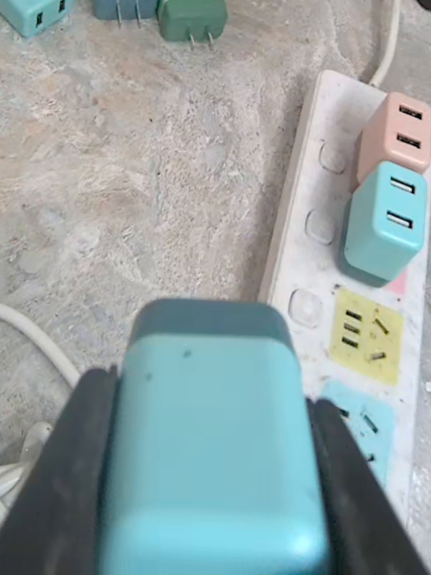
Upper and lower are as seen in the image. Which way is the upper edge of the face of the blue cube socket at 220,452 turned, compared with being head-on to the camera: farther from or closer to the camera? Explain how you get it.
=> Normal (right, down, forward): (0.03, -0.79, -0.61)
Result: farther
